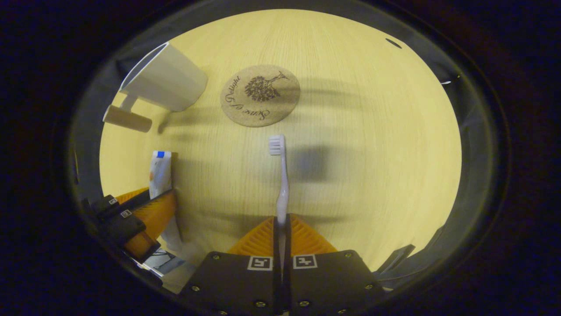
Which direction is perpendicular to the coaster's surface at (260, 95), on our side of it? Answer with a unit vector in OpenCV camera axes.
x=-0.04, y=-0.05, z=-1.00
